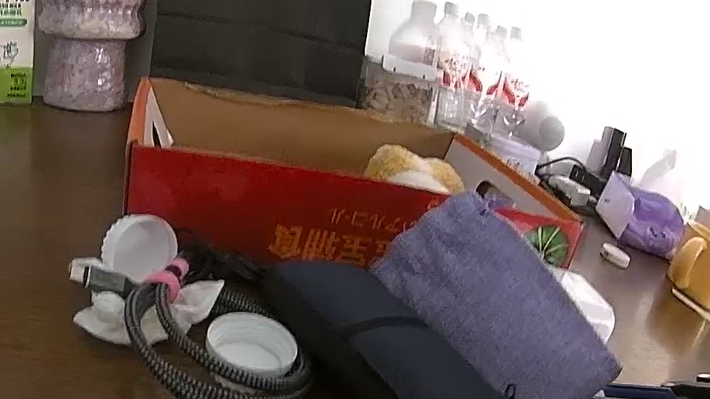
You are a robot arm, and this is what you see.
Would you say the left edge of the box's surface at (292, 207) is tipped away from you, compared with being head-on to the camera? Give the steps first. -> Normal (right, down, forward): [0.29, 0.41, -0.87]
Result: no
